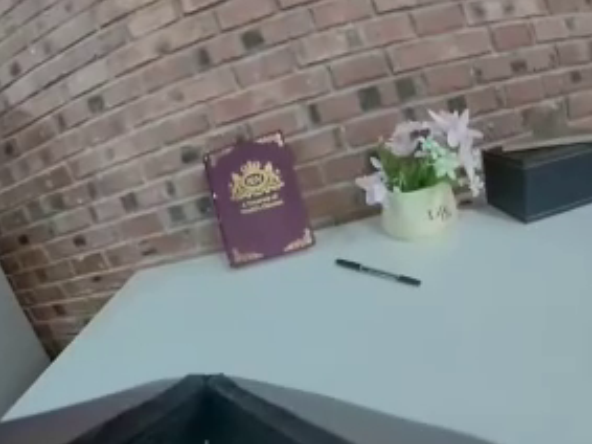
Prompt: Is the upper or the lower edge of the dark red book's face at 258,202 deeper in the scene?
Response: the upper edge

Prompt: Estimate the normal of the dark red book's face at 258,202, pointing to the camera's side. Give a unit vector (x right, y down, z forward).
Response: (0.02, -0.12, -0.99)

